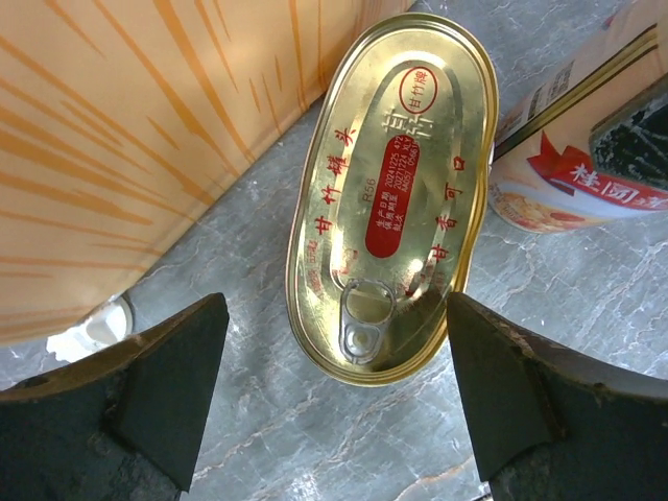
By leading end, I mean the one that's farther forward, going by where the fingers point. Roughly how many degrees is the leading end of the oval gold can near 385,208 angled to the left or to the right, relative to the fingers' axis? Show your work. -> Ends: upper 424,14; lower 349,383
Axis, lower to upper (right, down, forward): [0.21, -0.98, 0.07]
Fingers: [0.00, -0.77, 0.64]
Result: Right by 15 degrees.
